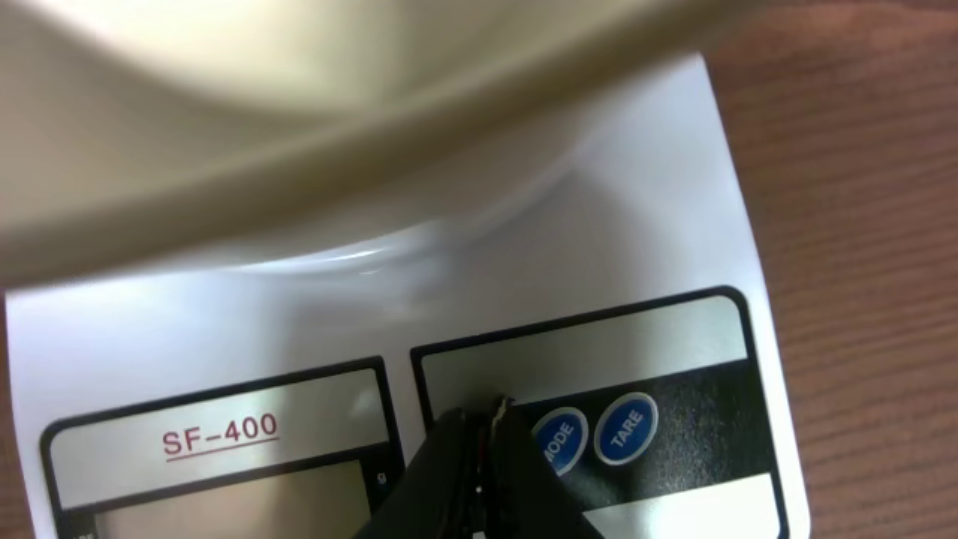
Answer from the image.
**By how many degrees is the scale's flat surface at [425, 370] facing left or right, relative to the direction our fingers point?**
right by 1 degree

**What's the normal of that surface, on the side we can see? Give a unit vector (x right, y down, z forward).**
[0.01, -0.04, -1.00]

